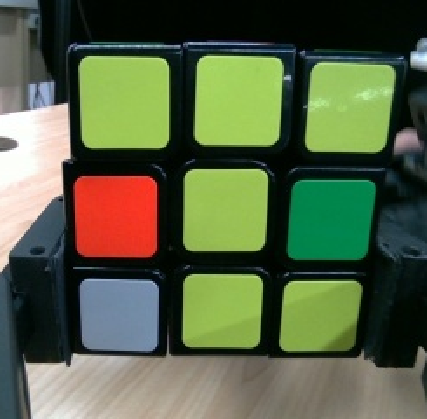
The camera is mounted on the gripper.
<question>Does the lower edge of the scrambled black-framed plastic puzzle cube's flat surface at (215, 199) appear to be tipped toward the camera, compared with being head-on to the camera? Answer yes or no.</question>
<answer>No</answer>
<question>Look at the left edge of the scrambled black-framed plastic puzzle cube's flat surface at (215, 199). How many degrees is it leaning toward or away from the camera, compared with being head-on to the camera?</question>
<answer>Toward the camera by 7°</answer>
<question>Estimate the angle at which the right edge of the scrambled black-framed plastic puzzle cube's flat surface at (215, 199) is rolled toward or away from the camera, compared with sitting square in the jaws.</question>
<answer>Toward the camera by 1°</answer>
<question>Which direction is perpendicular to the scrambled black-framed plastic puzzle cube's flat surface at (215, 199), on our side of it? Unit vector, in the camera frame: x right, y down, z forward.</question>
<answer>(0.11, 0.26, -0.96)</answer>
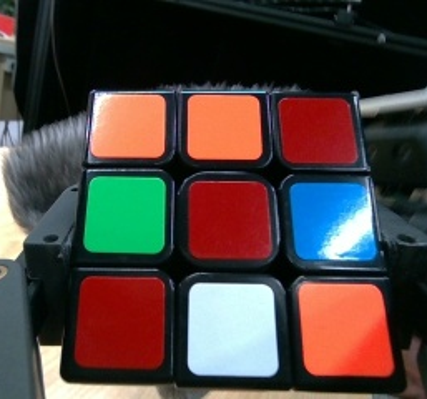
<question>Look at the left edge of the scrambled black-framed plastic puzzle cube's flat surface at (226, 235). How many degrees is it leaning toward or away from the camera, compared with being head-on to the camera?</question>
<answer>Toward the camera by 5°</answer>
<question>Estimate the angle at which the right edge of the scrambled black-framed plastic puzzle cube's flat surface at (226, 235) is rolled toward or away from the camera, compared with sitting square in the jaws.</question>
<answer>Toward the camera by 4°</answer>
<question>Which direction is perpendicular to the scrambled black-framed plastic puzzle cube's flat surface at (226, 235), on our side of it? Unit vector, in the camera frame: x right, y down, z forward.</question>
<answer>(0.04, -0.28, -0.96)</answer>
